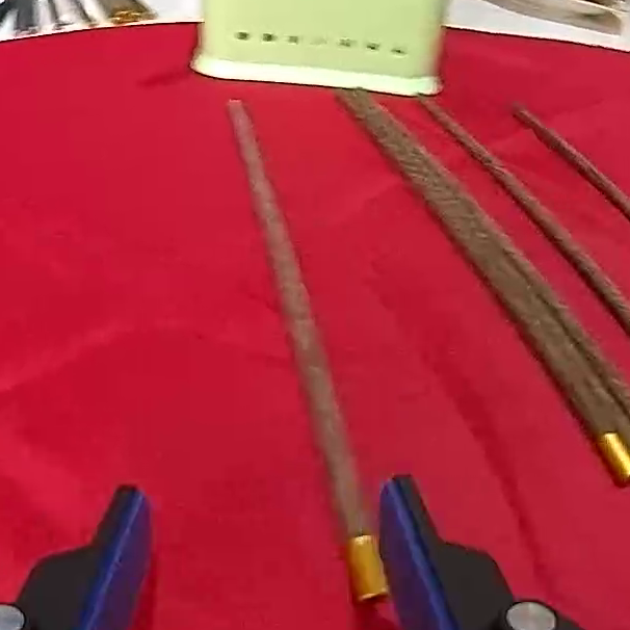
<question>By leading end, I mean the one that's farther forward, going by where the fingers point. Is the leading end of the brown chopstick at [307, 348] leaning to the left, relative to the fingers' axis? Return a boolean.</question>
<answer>True</answer>
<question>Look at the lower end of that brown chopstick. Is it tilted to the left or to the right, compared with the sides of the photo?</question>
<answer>To the right.</answer>
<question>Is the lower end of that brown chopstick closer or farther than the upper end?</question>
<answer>Closer.</answer>
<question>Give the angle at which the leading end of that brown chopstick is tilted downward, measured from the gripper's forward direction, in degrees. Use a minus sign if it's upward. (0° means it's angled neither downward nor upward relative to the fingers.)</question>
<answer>-31</answer>
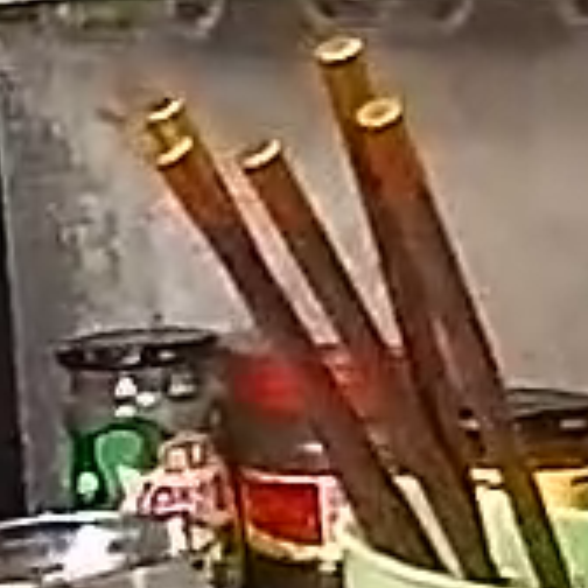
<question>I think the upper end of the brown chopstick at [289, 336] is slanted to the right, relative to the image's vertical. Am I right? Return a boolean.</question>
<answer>False</answer>
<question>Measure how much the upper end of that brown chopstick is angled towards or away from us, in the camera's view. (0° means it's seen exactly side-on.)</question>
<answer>Towards us by 32°.</answer>
